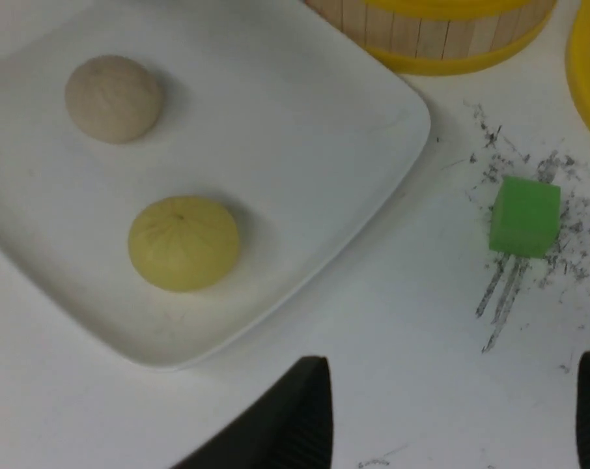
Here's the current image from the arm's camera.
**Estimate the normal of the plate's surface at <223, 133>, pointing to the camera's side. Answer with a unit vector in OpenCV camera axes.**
x=-0.10, y=-0.42, z=-0.90

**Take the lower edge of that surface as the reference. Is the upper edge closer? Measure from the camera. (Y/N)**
N

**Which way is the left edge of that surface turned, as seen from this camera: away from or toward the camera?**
Away.

